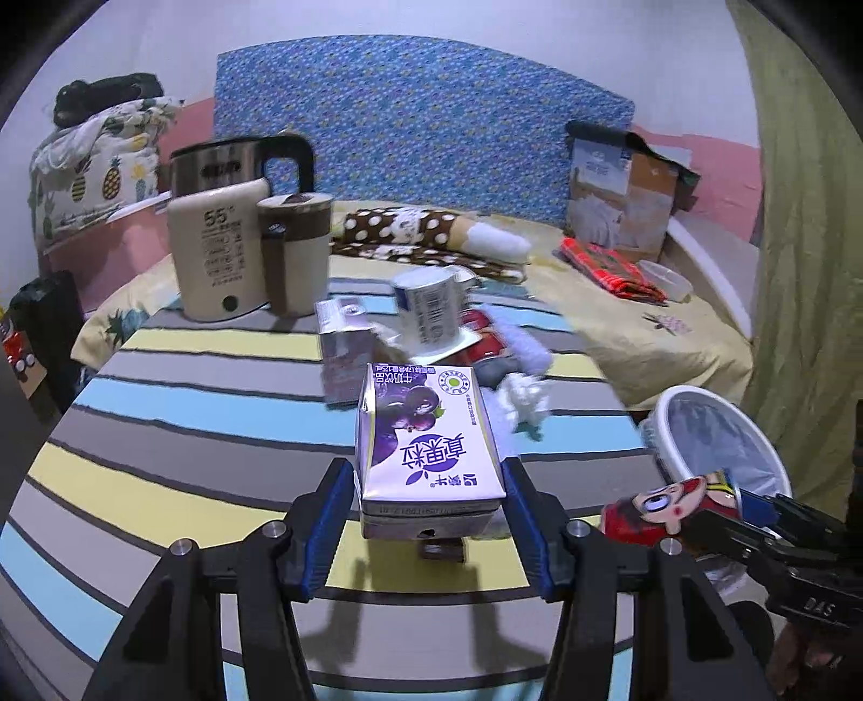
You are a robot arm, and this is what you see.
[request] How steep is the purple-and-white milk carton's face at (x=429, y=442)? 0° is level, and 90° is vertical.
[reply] 4 degrees.
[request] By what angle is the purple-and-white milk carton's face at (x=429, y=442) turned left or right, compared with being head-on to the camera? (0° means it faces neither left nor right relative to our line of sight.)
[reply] Right by 7 degrees.
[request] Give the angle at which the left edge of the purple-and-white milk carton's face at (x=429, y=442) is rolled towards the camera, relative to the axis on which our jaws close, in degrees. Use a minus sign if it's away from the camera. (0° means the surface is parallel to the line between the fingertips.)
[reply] 5
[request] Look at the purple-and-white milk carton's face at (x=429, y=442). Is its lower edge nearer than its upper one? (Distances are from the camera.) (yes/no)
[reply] Yes.
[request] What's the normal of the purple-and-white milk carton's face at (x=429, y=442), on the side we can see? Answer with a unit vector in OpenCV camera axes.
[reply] (0.11, -0.80, -0.59)
